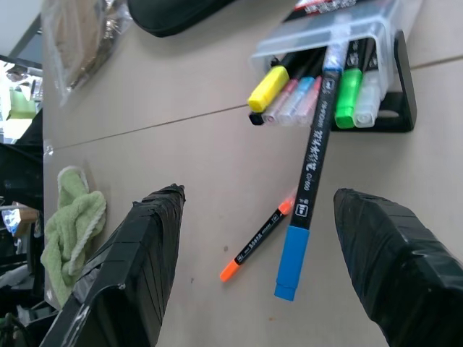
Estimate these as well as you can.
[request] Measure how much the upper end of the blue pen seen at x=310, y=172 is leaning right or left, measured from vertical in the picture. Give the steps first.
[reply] Ends: upper x=340, y=40; lower x=281, y=298
Result: 13 deg right
